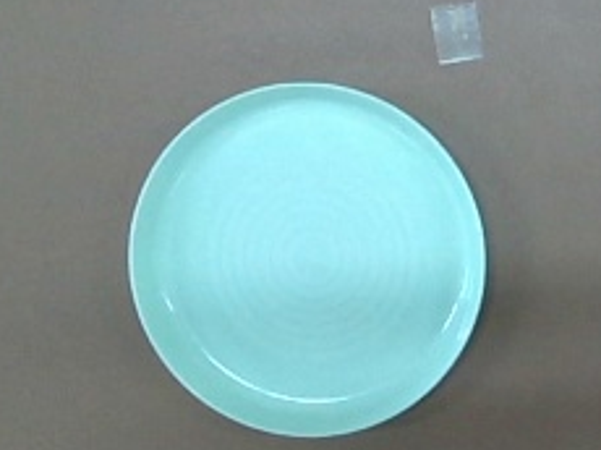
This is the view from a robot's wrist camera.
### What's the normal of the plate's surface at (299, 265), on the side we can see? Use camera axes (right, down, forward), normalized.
x=-0.19, y=0.13, z=-0.97

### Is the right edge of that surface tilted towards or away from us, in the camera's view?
towards

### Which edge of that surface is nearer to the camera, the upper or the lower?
upper

